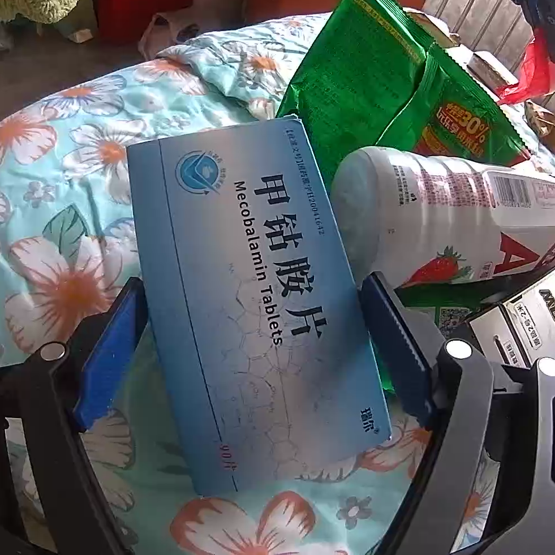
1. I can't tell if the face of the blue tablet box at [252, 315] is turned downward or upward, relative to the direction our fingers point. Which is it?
Upward.
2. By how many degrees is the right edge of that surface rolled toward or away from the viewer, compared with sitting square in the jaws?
3 degrees away from the viewer.
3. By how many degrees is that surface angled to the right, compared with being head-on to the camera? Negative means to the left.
3
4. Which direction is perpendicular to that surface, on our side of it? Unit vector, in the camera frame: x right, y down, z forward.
x=0.12, y=-0.18, z=-0.98
